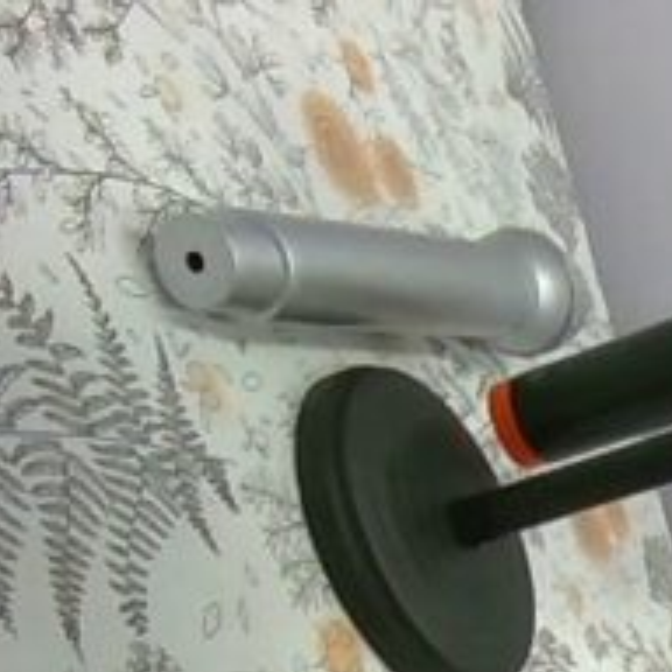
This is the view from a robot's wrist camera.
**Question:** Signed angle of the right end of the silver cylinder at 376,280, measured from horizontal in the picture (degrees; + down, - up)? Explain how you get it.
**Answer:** Ends: right 575,301; left 153,257
Result: 6

